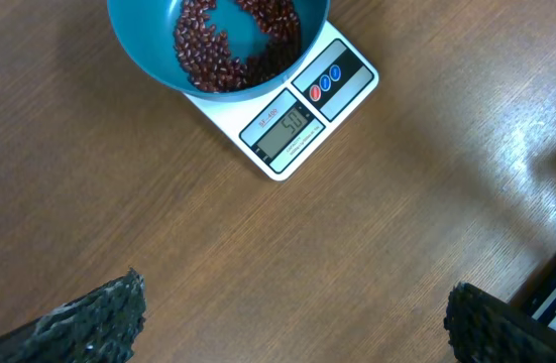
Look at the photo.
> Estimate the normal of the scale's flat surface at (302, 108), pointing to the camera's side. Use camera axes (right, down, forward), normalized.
x=0.03, y=-0.03, z=-1.00
